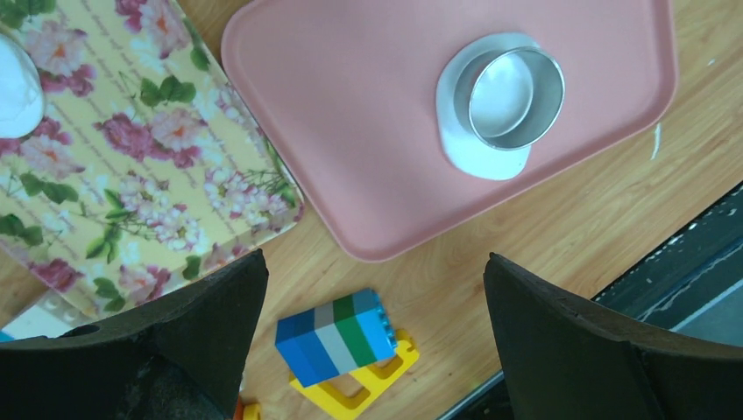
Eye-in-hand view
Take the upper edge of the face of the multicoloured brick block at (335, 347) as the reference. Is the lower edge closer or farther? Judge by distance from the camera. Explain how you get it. Normal (right, down, forward): (0.13, 0.42, -0.90)
Result: farther
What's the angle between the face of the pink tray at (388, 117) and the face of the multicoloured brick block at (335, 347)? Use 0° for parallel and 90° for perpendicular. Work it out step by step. Normal (right, down, forward): (0.13, 0.43, -0.89)
Other normal: (0.13, 0.42, -0.90)
Result: 1°
